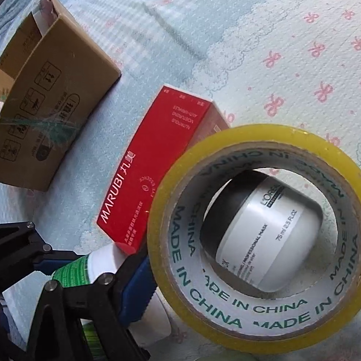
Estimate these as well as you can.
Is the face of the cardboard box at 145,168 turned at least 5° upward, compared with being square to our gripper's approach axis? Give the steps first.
Normal (right, down, forward): x=-0.43, y=-0.13, z=-0.90
Fingers: x=0.35, y=-0.31, z=0.89
Result: Yep.
